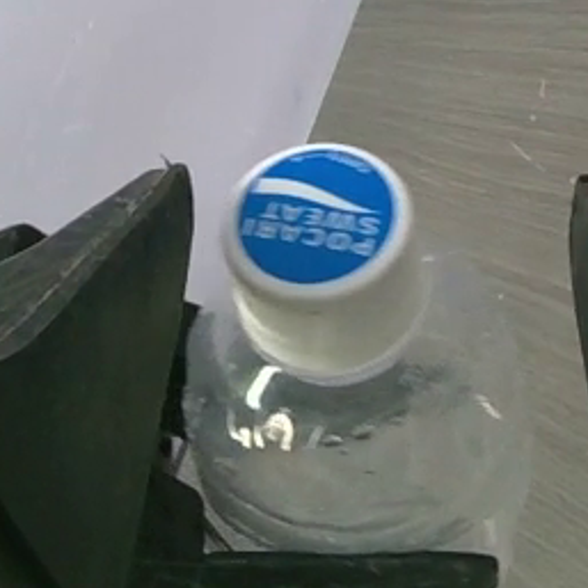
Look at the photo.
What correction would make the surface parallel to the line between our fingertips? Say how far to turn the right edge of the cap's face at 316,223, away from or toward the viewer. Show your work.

Normal (right, down, forward): [-0.12, -0.35, -0.93]
Line between the fingertips: [1.00, 0.01, -0.10]
Result: turn it away from the viewer by 2 degrees

